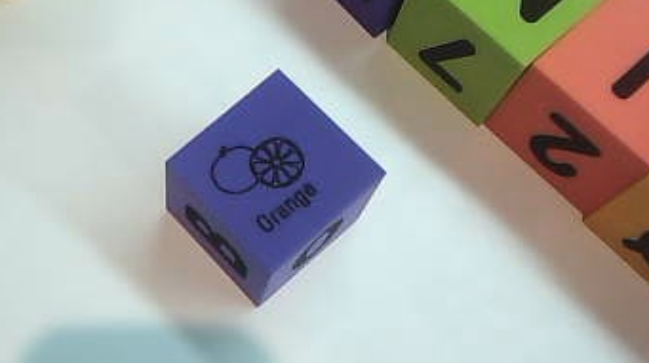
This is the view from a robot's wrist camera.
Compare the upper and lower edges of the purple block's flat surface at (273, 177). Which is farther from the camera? the upper edge
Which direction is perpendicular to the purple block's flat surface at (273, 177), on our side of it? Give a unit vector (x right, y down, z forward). [0.14, -0.31, -0.94]
